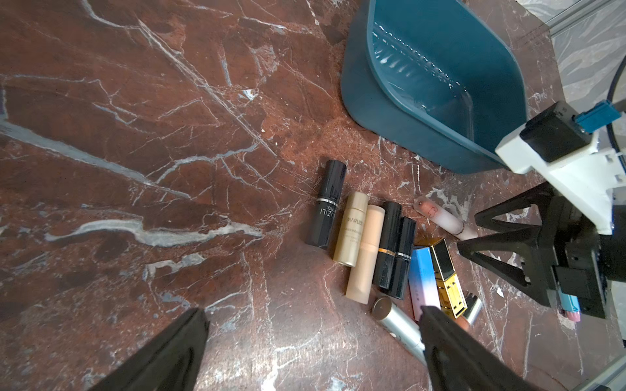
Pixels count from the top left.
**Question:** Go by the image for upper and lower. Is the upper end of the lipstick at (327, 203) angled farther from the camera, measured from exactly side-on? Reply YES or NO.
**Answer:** YES

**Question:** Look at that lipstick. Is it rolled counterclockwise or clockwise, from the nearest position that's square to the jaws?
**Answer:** clockwise

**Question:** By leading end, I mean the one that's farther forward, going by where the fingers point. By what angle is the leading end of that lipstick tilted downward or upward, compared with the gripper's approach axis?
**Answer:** upward by 44°

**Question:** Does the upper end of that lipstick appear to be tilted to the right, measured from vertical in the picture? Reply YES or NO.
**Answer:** YES

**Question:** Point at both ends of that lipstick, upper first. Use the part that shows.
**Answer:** (338, 160) and (316, 246)

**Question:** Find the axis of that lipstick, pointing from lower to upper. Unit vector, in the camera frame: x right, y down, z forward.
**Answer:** [0.27, -0.91, 0.31]

